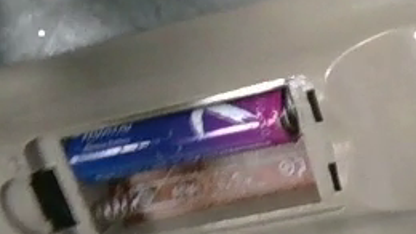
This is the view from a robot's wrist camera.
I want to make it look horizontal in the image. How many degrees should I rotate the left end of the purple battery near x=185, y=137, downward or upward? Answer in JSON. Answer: {"turn": "up", "degrees": 12}
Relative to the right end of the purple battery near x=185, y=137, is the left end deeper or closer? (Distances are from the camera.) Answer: Deeper
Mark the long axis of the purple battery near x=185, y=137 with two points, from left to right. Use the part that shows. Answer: x=67, y=162 and x=294, y=115
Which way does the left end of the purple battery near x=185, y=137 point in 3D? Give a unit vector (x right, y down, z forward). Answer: [-0.88, 0.20, 0.42]
